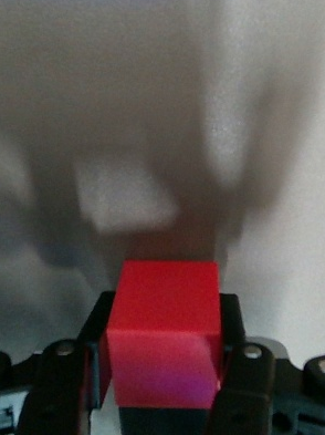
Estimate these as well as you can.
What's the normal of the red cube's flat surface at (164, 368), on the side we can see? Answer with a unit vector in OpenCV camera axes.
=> x=-0.08, y=0.45, z=-0.89
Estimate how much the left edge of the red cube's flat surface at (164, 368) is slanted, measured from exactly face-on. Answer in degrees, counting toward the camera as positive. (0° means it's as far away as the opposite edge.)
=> -6
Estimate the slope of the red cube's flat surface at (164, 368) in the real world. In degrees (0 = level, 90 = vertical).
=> 13°
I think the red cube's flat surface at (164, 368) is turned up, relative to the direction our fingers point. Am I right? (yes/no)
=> no
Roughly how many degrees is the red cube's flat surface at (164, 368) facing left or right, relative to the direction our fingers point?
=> 1° left
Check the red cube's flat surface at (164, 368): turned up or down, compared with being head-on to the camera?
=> down
